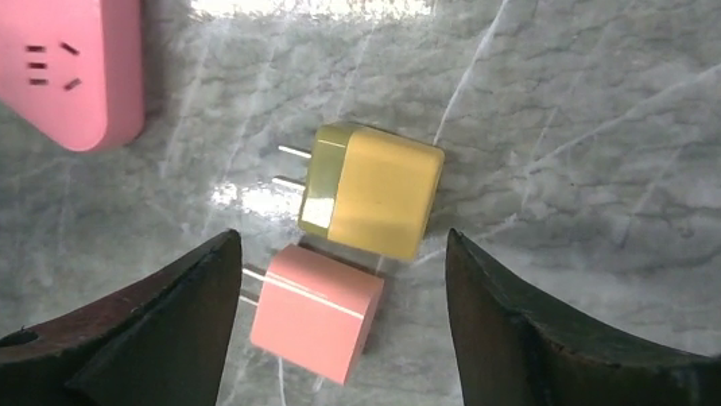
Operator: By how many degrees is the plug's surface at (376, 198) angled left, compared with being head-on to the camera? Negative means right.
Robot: 12
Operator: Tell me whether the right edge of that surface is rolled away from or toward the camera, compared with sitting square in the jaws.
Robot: Toward the camera
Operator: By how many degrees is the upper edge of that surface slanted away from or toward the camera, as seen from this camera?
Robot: 14 degrees toward the camera
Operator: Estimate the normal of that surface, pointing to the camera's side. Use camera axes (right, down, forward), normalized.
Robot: (-0.23, 0.25, -0.94)
